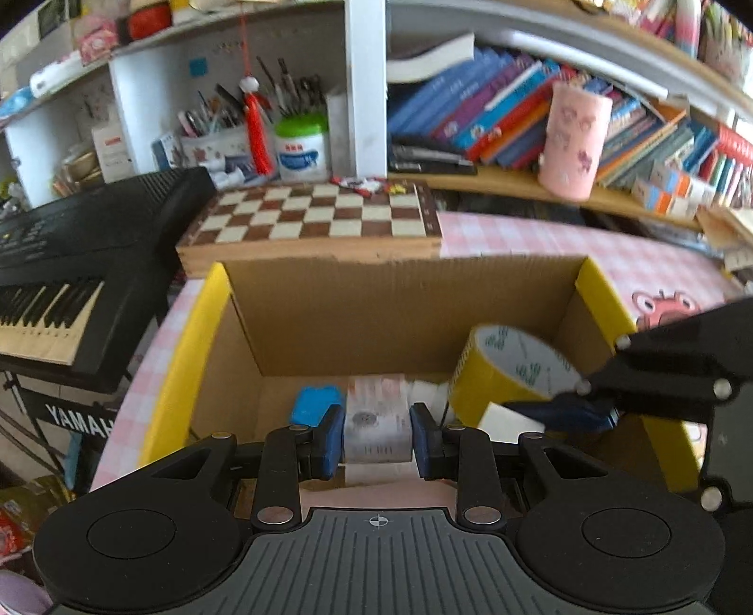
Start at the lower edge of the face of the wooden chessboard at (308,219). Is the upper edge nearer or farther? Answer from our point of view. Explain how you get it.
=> Normal (right, down, forward): [-0.01, -0.71, -0.70]
Result: Farther.
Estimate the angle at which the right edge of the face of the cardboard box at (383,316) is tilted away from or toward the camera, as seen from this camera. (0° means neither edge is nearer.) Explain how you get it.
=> Normal (right, down, forward): [0.00, 0.67, -0.74]
Result: Away from the camera by 2°.
